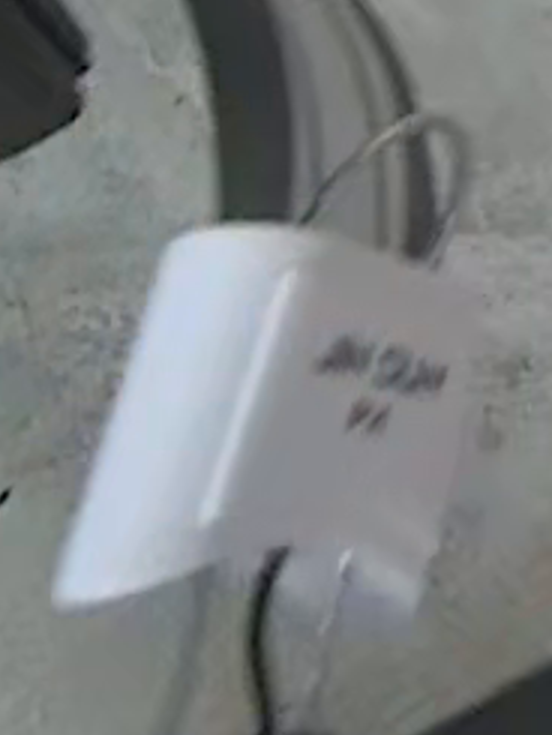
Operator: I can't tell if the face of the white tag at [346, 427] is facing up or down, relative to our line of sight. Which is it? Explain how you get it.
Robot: Normal (right, down, forward): (0.77, 0.10, -0.63)
Result: Down.
